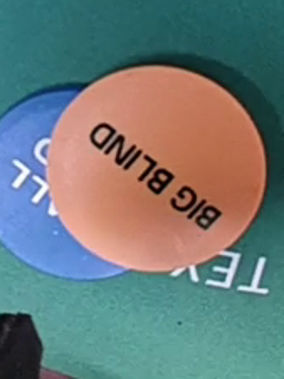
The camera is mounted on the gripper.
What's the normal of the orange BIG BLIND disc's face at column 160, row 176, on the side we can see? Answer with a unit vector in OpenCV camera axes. x=-0.06, y=0.36, z=-0.93
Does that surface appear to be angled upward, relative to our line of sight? no
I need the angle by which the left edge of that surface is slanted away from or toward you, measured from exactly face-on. away by 2°
